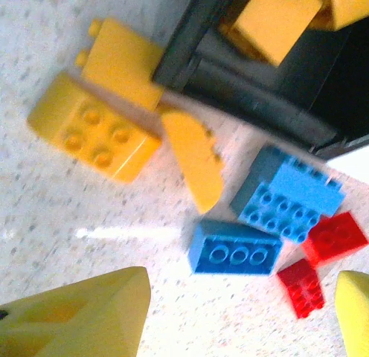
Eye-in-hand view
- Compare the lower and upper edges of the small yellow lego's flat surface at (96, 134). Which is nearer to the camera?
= the upper edge
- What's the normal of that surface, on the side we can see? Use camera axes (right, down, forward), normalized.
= x=0.15, y=0.37, z=-0.92
